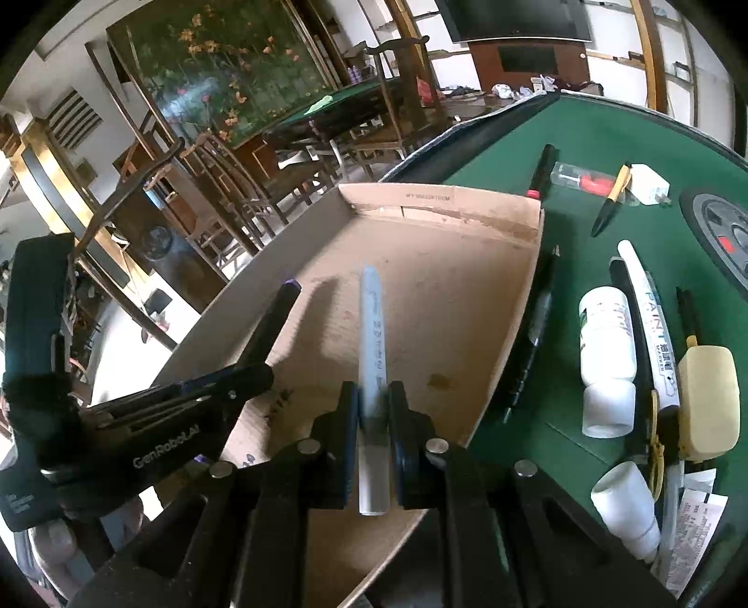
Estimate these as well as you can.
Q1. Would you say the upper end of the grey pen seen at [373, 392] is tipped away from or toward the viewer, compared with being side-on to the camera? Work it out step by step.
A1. Ends: upper [371, 266]; lower [375, 516]
Axis, lower to upper (right, down, forward): [-0.02, -0.74, 0.68]
Result: away

